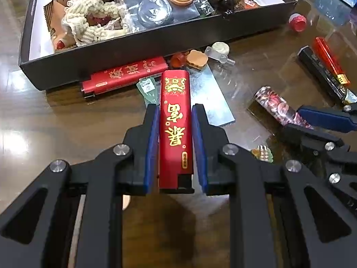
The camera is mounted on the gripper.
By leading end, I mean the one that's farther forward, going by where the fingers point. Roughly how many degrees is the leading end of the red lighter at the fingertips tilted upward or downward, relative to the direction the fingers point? 38 degrees up
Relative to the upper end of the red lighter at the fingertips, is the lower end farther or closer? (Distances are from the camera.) Closer
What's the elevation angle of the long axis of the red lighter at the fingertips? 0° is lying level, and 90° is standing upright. 4 degrees
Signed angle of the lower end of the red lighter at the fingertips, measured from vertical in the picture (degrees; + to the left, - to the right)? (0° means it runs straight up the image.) 0
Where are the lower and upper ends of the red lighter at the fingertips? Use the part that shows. column 175, row 193 and column 175, row 70
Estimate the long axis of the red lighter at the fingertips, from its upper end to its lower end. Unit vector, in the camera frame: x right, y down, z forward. x=0.01, y=0.96, z=-0.26
